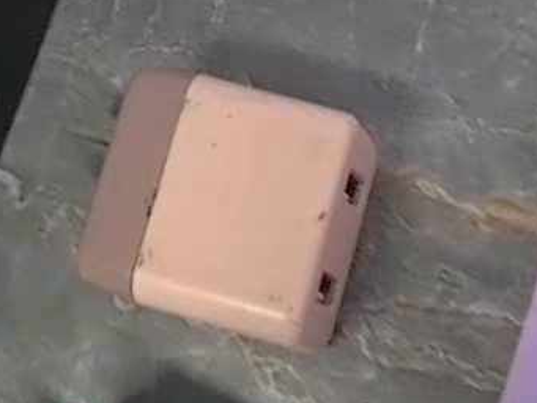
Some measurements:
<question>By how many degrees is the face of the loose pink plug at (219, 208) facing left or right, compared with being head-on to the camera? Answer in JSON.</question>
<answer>{"direction": "left", "degrees": 19}</answer>
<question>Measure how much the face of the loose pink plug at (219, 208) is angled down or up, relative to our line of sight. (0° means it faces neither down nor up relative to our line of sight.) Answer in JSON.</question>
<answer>{"direction": "up", "degrees": 12}</answer>
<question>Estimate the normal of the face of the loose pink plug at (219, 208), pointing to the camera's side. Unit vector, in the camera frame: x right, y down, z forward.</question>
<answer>[-0.28, -0.20, -0.94]</answer>
